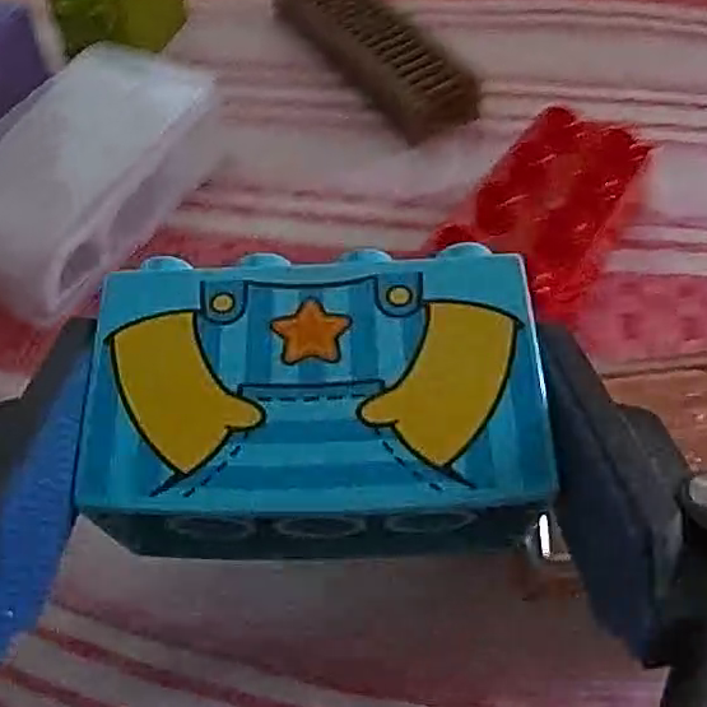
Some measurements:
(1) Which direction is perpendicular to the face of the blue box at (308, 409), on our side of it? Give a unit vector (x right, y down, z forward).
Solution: (-0.04, -0.41, -0.91)
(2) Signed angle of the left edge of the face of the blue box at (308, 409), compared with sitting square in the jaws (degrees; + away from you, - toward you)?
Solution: 5
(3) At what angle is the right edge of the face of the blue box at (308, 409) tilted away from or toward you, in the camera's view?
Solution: 5° toward me
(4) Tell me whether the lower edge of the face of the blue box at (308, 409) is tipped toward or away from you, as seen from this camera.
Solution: toward me
